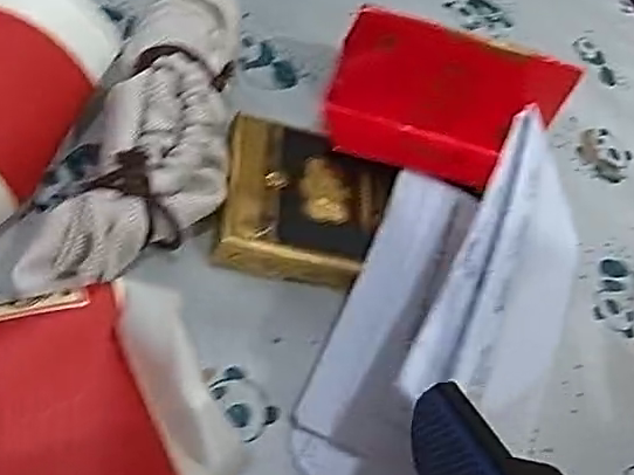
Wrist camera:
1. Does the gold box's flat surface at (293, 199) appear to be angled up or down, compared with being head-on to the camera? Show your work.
Normal (right, down, forward): [0.31, -0.55, -0.77]
Result: Up.
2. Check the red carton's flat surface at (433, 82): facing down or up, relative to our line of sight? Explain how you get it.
Normal (right, down, forward): [-0.06, 0.76, -0.65]
Result: Down.
